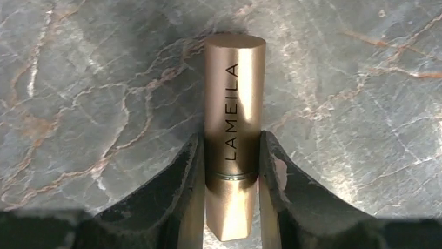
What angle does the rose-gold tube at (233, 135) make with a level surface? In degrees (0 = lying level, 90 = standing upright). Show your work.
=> Ends: upper (235, 34); lower (230, 240)
Axis, lower to upper (right, down, forward): [0.01, -0.91, -0.40]
Up: [0.15, 0.42, -0.90]
Result: 1°
